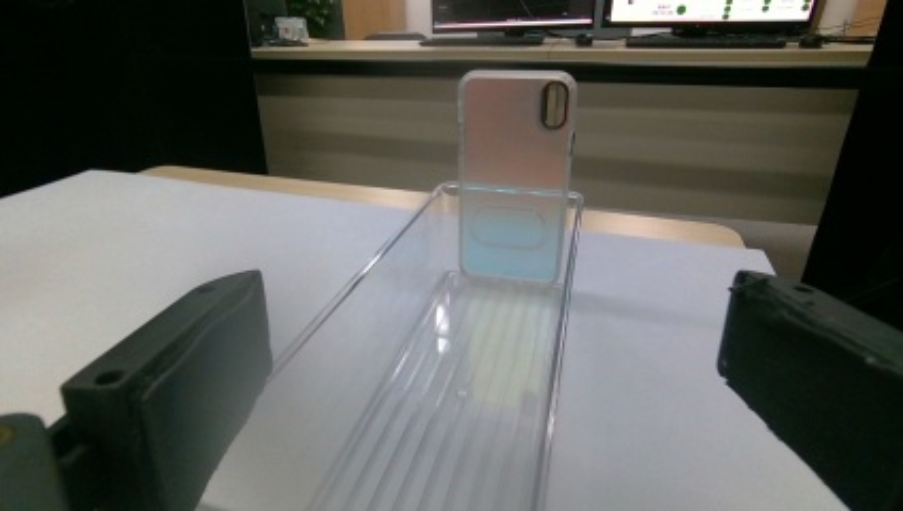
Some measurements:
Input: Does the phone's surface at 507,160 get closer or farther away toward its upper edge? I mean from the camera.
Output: closer
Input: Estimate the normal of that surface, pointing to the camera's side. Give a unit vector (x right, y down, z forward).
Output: x=-0.22, y=0.46, z=-0.86
